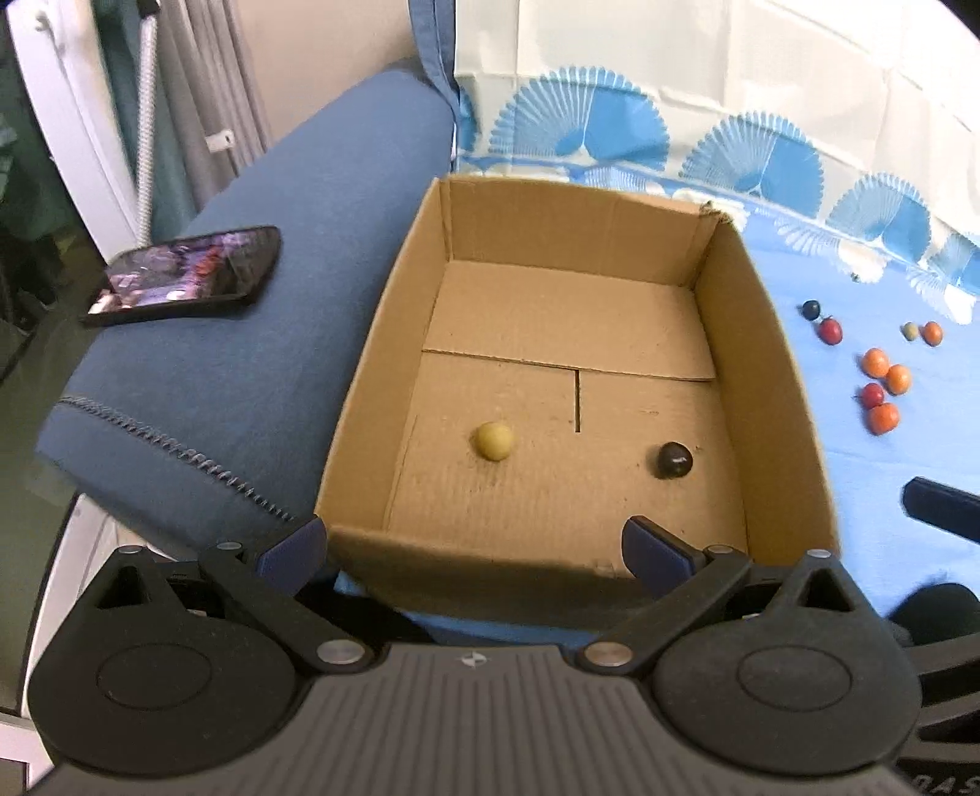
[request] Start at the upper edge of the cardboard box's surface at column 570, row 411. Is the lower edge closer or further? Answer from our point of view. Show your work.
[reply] Normal (right, down, forward): [0.01, -0.58, -0.82]
Result: closer
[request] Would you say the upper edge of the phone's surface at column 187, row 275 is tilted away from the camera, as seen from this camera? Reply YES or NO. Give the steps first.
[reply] Normal (right, down, forward): [0.06, -0.57, -0.82]
Result: YES
